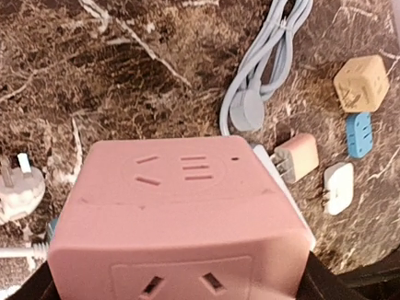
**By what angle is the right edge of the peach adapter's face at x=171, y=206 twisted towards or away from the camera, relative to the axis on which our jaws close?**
0 degrees

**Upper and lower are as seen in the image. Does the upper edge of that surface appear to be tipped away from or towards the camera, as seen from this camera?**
away from the camera

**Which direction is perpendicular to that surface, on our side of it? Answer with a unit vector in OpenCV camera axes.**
(0.01, -0.91, -0.42)

